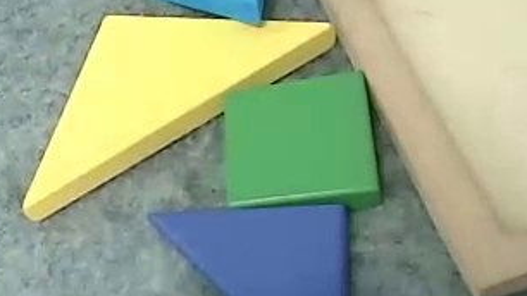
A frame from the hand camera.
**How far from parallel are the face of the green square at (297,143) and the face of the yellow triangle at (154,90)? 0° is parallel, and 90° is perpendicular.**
1°.

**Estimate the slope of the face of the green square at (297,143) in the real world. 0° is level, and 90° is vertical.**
2°.

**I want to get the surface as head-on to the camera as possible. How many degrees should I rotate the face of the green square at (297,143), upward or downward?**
Turn it down by 34°.

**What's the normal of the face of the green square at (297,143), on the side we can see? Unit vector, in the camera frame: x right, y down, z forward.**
(-0.17, -0.54, -0.82)

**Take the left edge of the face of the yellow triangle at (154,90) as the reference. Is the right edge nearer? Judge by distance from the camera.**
Yep.

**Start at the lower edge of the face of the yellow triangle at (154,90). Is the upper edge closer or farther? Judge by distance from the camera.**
Farther.

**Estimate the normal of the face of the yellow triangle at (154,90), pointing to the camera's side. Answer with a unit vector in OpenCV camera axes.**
(-0.16, -0.56, -0.81)

